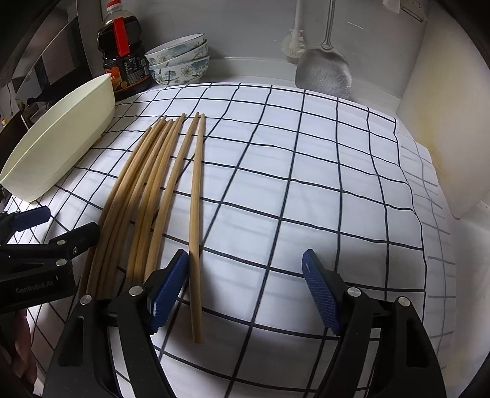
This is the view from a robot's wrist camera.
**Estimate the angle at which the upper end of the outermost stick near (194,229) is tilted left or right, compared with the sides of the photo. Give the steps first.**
Ends: upper (203,114); lower (199,343)
Result: right by 1°

